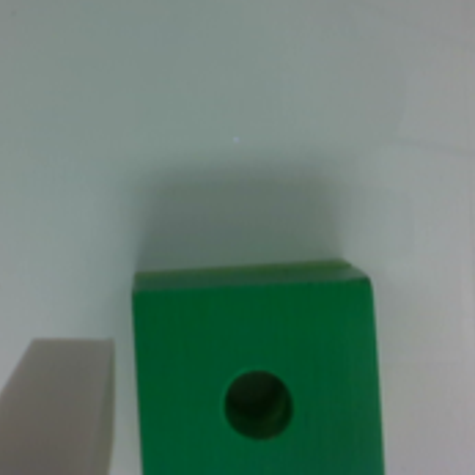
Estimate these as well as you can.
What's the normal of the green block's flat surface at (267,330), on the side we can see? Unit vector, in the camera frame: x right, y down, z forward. [0.09, 0.12, -0.99]
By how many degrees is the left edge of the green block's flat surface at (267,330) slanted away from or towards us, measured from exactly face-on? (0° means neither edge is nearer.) Towards us by 7 deg.
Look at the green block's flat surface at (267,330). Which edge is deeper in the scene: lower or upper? The lower edge.
